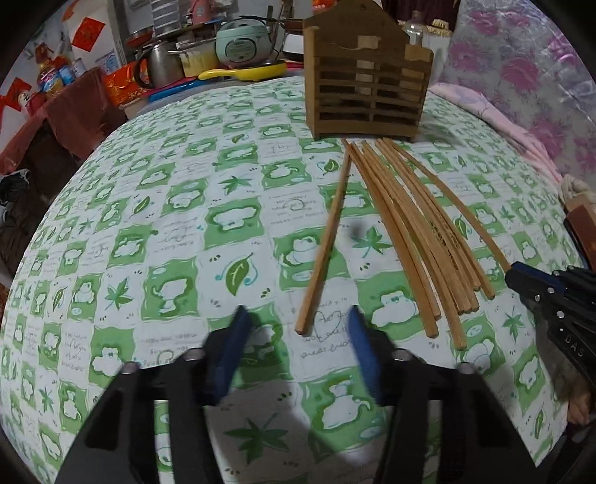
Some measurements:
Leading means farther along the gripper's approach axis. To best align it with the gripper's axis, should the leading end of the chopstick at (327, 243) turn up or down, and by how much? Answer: turn it down by 40 degrees
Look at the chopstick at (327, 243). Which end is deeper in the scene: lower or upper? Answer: the upper end
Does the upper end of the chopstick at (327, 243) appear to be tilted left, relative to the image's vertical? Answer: no
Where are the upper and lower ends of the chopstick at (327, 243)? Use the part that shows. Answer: (350, 151) and (301, 334)
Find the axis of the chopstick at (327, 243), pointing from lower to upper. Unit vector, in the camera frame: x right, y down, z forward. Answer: [0.28, -0.76, 0.59]
